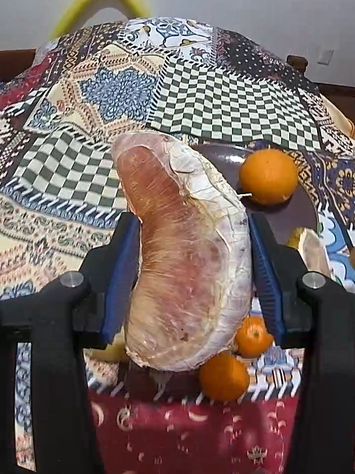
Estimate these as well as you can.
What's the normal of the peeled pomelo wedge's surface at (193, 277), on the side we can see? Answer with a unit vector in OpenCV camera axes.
(-0.42, -0.14, -0.89)

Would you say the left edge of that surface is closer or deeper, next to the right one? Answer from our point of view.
deeper

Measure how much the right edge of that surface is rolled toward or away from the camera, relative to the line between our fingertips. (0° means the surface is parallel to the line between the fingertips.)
toward by 23 degrees

